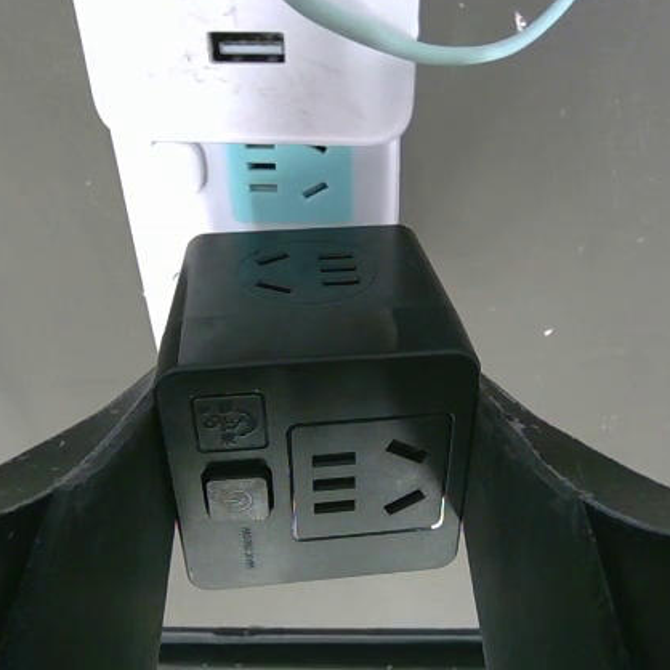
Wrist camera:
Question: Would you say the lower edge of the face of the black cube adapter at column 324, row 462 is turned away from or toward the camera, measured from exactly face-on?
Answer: Away

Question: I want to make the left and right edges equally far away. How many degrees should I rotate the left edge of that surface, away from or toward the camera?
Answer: Turn it 6 deg away from the camera

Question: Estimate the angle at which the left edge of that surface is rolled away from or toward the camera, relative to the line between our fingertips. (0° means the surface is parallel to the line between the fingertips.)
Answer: 5 deg toward

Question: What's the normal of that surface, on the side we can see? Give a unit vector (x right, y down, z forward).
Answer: [0.09, 0.52, -0.85]

